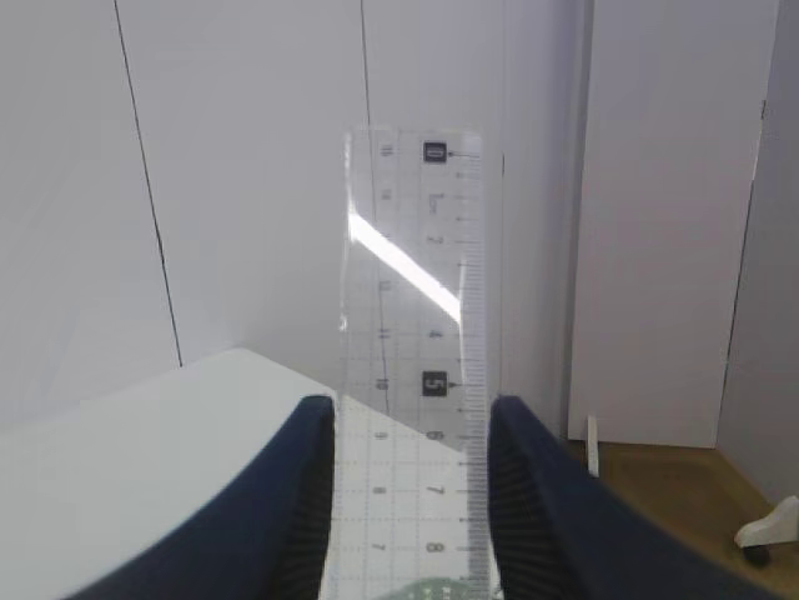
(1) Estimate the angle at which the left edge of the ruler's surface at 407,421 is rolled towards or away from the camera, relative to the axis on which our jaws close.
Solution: towards the camera by 4°
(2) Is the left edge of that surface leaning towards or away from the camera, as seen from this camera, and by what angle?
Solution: towards the camera by 4°
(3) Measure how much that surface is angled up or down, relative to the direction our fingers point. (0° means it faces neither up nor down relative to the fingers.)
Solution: up by 35°
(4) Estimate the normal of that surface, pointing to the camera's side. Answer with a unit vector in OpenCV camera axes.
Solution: (0.06, -0.21, -0.98)
